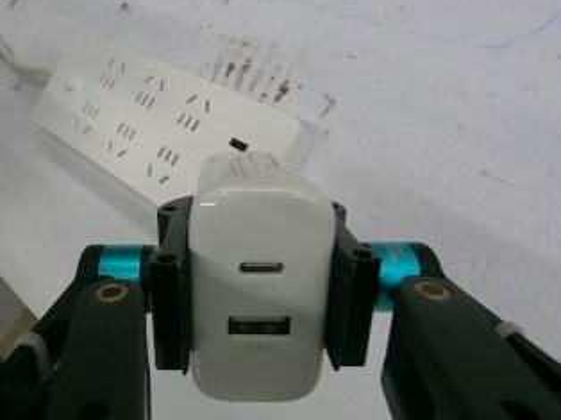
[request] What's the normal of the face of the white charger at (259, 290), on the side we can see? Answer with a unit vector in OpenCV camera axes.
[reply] [0.17, 0.27, -0.95]
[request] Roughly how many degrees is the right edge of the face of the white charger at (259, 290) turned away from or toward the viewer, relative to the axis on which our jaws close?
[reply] 1 degree toward
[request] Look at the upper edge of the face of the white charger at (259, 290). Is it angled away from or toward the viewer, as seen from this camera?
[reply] toward
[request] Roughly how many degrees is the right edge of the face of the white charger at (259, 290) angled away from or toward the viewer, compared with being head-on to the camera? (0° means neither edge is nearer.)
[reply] 7 degrees away
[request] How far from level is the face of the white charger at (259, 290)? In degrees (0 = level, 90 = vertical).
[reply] 38 degrees
